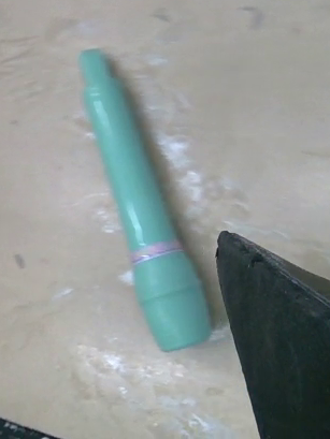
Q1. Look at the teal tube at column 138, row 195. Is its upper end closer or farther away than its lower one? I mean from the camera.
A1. Farther away.

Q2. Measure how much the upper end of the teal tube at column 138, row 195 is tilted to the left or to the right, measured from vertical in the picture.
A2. 18° left.

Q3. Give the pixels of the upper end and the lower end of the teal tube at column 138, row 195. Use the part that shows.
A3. column 90, row 49 and column 187, row 346

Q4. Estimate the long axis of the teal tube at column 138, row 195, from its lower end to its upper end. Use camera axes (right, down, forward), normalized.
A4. [-0.31, -0.93, 0.20]

